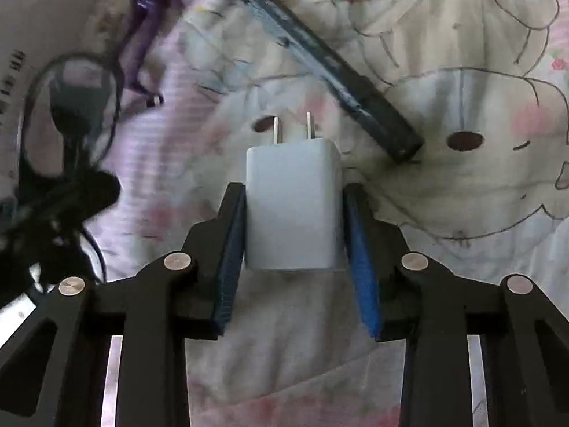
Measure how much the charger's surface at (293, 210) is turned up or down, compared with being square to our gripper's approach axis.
Up by 40°
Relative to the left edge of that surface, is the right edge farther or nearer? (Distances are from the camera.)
Nearer
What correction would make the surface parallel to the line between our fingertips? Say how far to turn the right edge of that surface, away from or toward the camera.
Turn it away from the camera by 15°
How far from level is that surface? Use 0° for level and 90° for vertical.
9°
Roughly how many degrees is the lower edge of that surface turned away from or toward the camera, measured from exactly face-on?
Toward by 8°
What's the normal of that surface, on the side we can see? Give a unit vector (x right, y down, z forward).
(-0.28, -0.12, -0.95)
